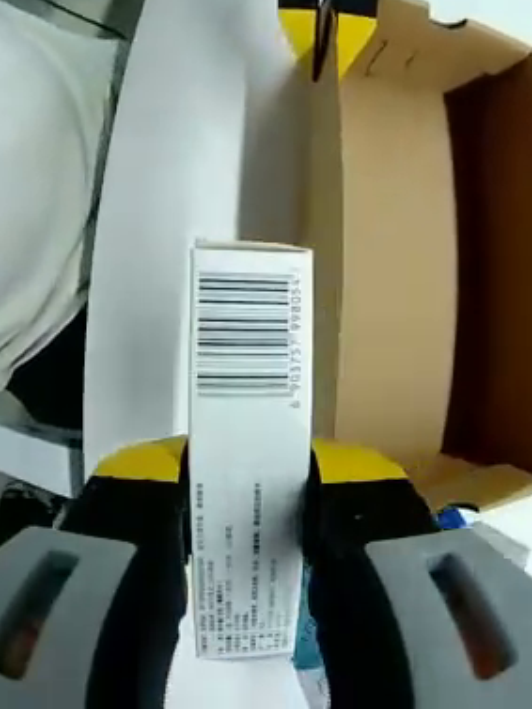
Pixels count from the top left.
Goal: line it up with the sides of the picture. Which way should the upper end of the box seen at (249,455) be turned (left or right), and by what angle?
Turn it left by 1 deg

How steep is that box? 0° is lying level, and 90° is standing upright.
5 deg

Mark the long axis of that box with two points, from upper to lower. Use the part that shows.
(249,245) and (245,659)

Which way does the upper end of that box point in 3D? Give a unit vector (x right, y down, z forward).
[0.00, -1.00, -0.03]

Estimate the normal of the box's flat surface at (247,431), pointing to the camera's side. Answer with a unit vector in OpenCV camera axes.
[0.17, 0.03, -0.98]

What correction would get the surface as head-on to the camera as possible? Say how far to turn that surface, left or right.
Turn it left by 7 deg

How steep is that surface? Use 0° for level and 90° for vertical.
5 deg

